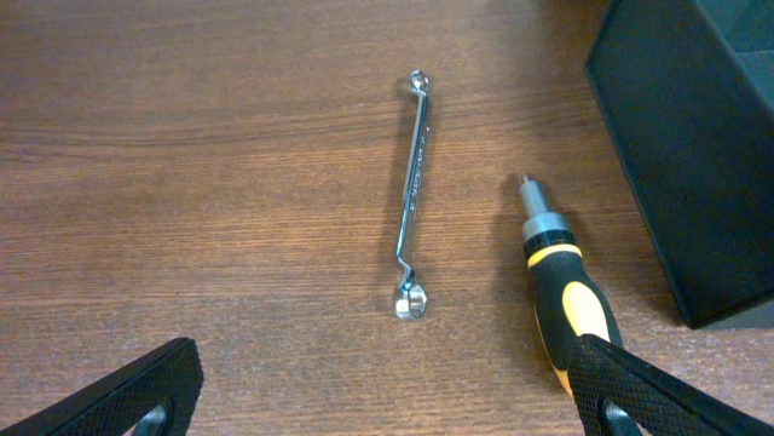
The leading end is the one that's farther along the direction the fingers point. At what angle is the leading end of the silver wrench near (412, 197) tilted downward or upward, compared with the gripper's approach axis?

37 degrees up

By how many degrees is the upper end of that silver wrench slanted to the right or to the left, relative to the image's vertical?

6 degrees right

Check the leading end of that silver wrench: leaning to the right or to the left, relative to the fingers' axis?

Right

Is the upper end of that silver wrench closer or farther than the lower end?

Farther

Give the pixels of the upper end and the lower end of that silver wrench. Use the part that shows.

(426, 71) and (399, 319)

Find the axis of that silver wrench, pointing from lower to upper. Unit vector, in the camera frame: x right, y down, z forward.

[0.12, -0.88, 0.46]

